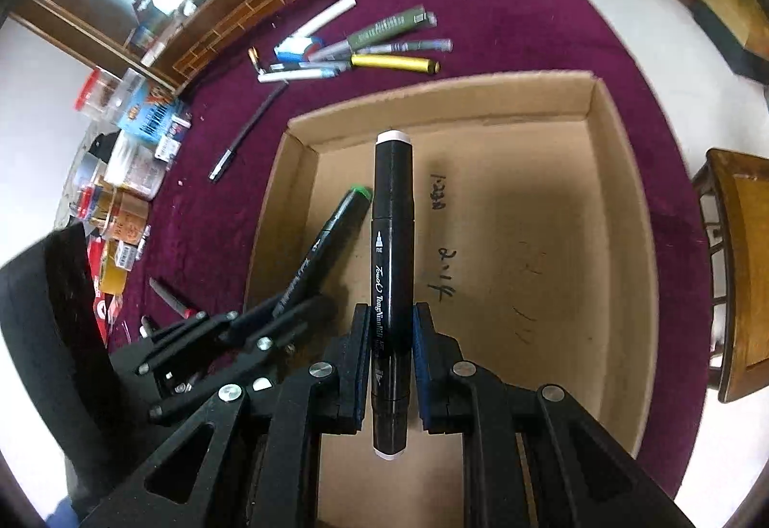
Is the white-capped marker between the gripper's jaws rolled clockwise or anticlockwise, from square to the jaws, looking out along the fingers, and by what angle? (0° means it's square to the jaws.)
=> clockwise by 1 degree
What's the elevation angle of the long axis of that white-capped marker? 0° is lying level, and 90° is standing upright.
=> 12 degrees
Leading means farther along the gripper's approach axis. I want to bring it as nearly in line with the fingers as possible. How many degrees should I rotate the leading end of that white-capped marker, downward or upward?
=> turn it downward by 72 degrees
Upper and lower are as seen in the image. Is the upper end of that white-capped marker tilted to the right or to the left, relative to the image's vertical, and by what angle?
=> to the right by 1 degree
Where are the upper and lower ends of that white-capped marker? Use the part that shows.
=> (393, 130) and (388, 459)
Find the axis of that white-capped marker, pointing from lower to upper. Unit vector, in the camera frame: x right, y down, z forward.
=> [0.01, -1.00, -0.02]
